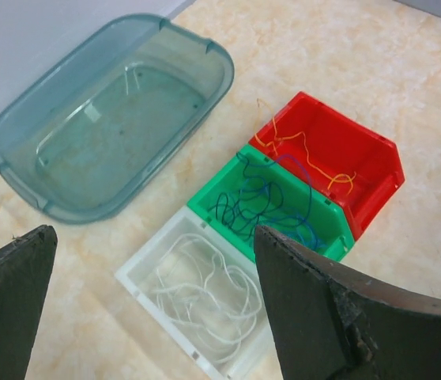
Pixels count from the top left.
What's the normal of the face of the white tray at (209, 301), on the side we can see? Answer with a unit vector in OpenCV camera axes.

(0.06, -0.43, -0.90)

